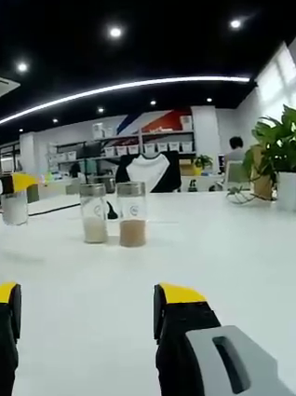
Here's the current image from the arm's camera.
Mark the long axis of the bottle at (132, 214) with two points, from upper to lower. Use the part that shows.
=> (130, 182) and (134, 246)
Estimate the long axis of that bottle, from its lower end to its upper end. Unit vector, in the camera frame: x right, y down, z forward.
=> x=-0.06, y=-0.99, z=-0.15
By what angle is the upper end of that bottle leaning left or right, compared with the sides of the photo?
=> 4 degrees left
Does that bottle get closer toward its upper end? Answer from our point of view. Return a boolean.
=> true
